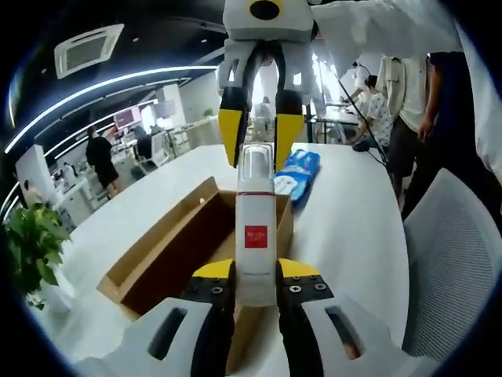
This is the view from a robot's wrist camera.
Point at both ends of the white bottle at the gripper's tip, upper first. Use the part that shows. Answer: (254, 144) and (255, 306)
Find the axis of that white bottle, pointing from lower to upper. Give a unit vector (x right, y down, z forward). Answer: x=0.01, y=-0.94, z=0.34
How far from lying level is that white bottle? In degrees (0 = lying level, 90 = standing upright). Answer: 39°
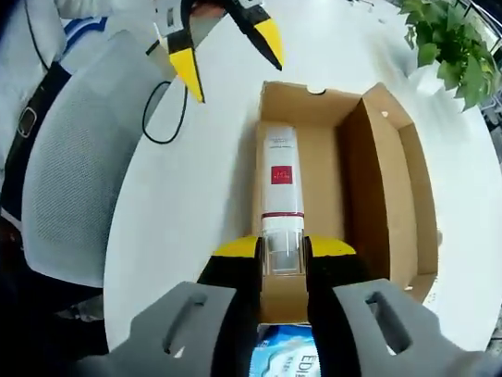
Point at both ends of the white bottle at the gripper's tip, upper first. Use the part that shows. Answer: (280, 126) and (285, 274)
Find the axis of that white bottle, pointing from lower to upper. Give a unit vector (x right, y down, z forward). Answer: x=0.05, y=-0.90, z=0.42
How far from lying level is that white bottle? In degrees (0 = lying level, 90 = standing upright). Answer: 9°
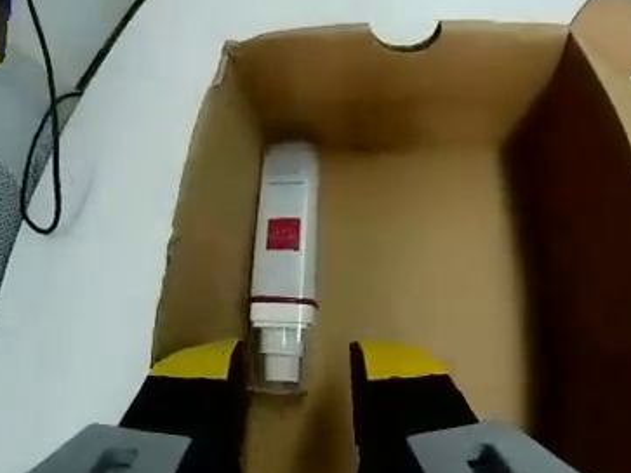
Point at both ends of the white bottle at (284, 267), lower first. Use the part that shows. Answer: (273, 391) and (295, 142)
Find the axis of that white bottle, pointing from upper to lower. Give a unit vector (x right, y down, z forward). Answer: x=-0.06, y=0.96, z=-0.28
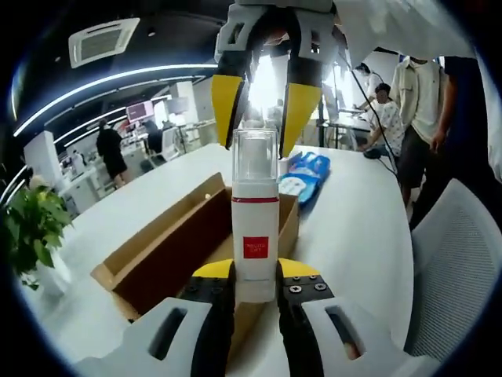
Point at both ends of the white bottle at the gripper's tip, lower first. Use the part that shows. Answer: (255, 302) and (255, 129)
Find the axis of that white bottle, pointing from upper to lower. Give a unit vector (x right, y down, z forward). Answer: x=0.00, y=1.00, z=0.09
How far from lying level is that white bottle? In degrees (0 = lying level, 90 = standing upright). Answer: 65°
